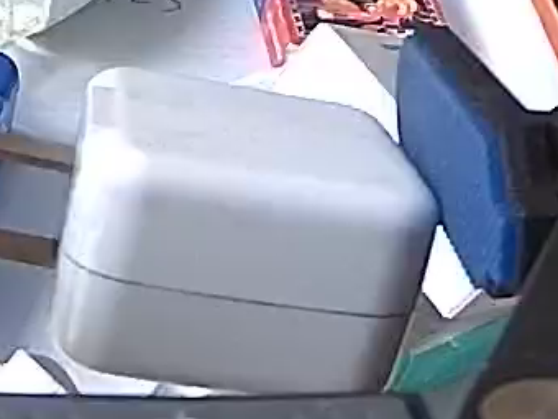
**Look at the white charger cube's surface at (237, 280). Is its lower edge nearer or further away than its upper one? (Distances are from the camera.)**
further away

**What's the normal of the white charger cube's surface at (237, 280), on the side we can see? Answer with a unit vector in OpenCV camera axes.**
[0.02, 0.43, -0.90]

